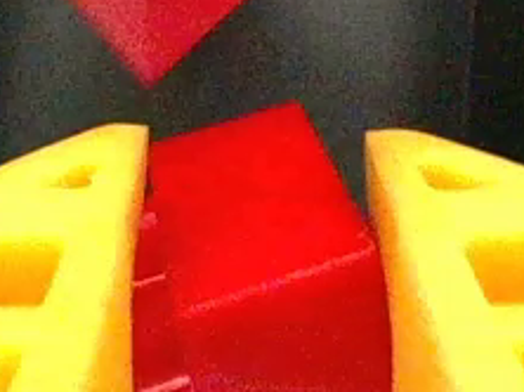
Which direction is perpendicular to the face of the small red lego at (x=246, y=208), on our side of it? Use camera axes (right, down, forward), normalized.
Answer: x=-0.15, y=-0.84, z=-0.52
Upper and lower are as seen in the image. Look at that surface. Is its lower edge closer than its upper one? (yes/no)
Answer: yes
